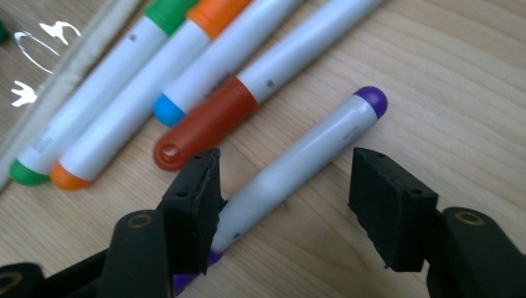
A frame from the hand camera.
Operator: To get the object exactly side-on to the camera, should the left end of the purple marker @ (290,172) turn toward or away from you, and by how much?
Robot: Turn it away from me by 3°.
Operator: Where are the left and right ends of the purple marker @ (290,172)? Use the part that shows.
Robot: (199,251) and (382,92)
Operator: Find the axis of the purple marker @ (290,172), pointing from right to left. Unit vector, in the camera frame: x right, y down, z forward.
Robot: [-0.76, 0.65, -0.02]
